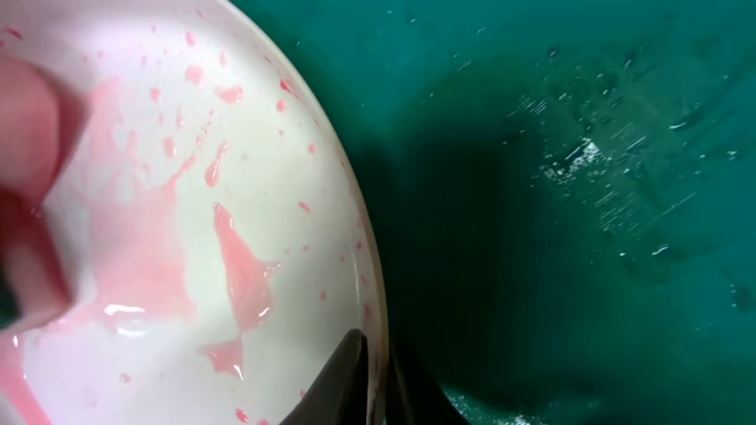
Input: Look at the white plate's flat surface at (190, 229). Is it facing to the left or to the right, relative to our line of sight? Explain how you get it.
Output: Normal (right, down, forward): (-0.29, 0.07, -0.95)
Result: left
